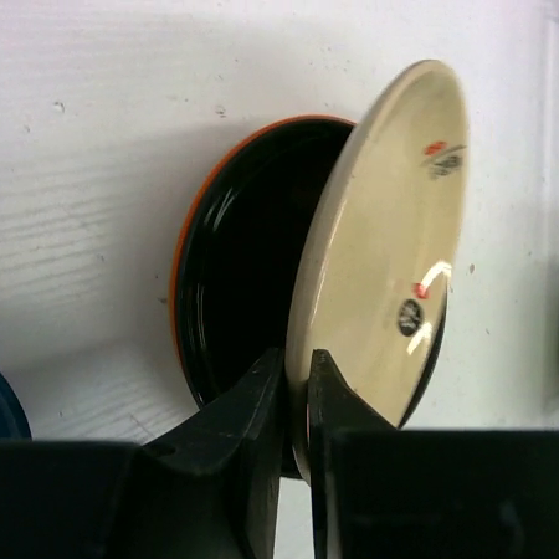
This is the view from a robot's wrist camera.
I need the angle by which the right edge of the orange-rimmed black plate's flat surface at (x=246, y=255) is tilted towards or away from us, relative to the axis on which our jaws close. away by 37°
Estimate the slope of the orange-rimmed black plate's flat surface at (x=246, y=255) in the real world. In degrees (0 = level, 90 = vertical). 1°
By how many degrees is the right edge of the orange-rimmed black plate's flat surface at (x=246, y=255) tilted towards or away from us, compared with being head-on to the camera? away by 29°
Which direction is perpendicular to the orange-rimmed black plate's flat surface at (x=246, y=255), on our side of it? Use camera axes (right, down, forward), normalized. (0.54, 0.02, -0.84)
